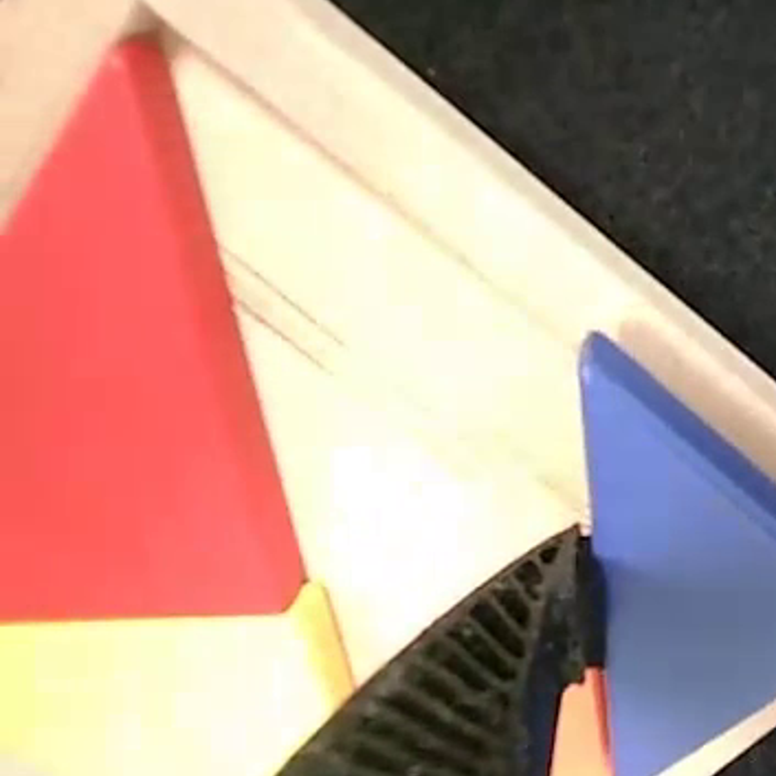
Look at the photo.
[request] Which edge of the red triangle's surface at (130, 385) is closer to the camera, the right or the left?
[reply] Right.
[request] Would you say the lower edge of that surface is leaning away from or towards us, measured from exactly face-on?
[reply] Away.
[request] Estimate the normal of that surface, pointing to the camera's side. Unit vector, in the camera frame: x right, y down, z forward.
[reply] (-0.27, 0.45, -0.85)
